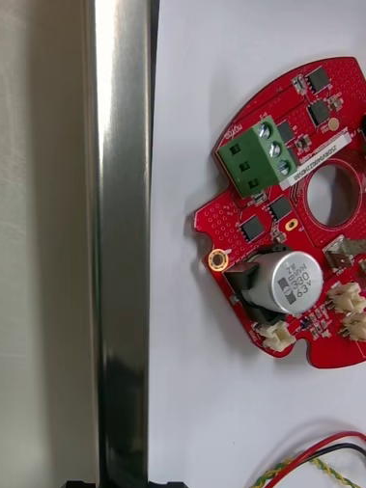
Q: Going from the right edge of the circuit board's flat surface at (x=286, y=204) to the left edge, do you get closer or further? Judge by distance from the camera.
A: Closer
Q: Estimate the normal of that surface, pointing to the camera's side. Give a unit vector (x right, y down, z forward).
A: x=0.42, y=0.05, z=-0.91
